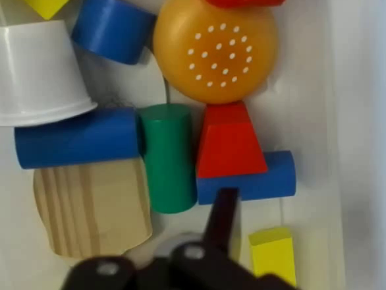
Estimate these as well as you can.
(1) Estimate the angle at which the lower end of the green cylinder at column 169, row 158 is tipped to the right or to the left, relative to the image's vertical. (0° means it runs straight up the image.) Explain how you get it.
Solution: Ends: lower column 174, row 213; upper column 164, row 104
Result: 6° right
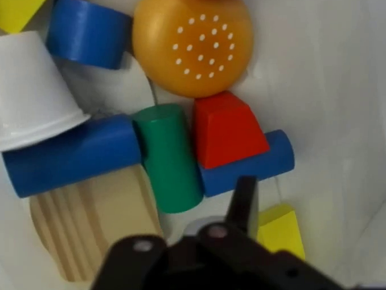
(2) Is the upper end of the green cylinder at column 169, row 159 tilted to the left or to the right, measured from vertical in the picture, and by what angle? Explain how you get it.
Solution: Ends: upper column 155, row 105; lower column 183, row 211
Result: 14° left
